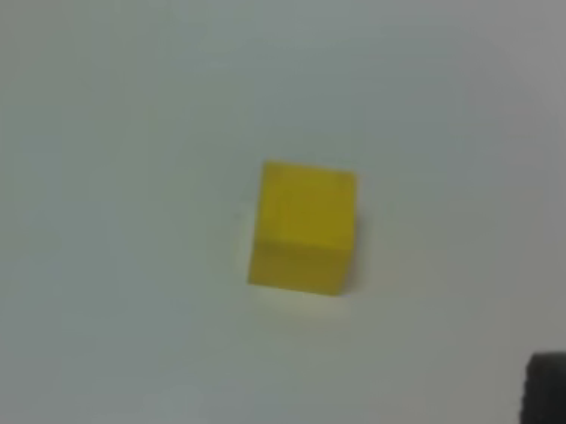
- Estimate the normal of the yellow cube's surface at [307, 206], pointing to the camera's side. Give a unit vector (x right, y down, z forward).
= [0.15, -0.56, -0.82]
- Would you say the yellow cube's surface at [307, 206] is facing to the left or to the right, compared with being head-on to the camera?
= right
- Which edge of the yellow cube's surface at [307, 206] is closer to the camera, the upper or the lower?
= lower
